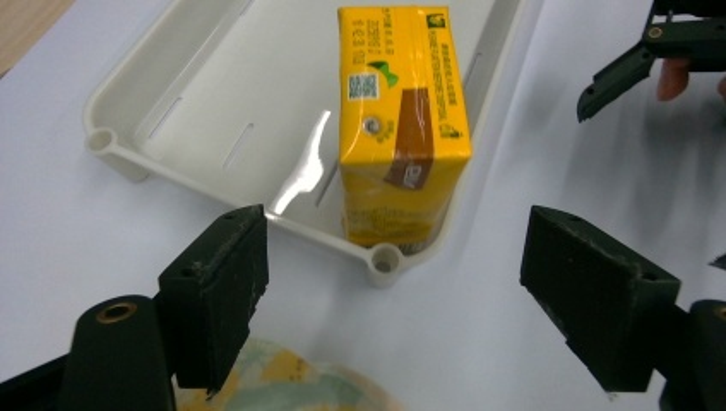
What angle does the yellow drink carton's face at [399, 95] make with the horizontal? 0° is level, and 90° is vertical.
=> 2°
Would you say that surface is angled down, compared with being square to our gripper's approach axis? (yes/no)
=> No
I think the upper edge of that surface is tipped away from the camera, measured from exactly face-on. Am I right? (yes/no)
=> Yes
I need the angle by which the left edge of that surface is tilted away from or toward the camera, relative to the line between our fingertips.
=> 1° toward
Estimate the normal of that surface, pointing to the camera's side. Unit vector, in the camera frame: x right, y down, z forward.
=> (0.02, -0.34, -0.94)
